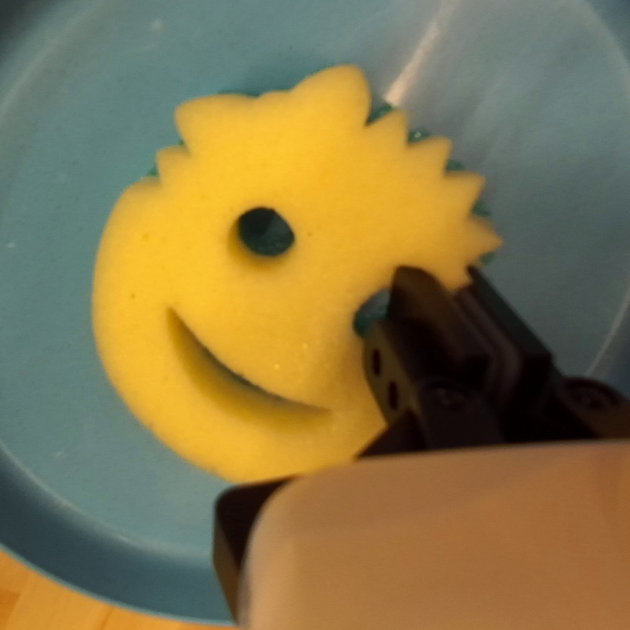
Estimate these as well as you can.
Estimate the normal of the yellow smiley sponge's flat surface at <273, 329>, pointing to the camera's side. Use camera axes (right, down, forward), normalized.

[0.02, 0.27, -0.96]

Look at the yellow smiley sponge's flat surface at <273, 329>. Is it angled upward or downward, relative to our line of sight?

down

